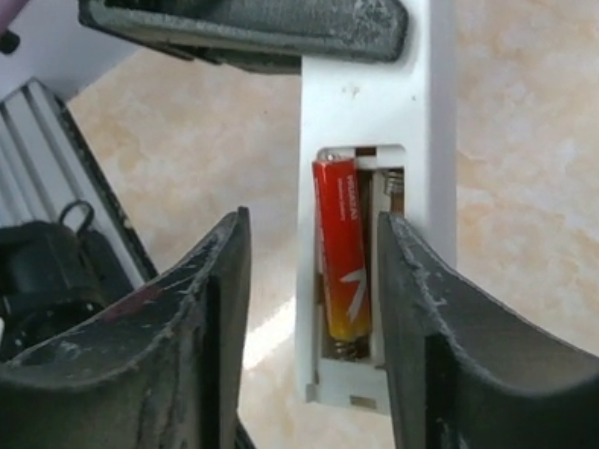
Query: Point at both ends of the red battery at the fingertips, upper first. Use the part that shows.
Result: 334,154 and 352,357
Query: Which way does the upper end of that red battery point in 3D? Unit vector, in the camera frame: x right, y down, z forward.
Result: (-0.09, -0.99, -0.11)
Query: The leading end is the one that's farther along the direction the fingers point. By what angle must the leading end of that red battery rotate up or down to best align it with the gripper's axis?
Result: Turn it down by 39 deg.
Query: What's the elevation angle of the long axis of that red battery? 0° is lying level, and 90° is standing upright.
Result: 28 deg.
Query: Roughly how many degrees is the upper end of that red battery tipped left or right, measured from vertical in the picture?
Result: Left by 5 deg.
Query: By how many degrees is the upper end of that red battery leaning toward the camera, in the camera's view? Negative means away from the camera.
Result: 9
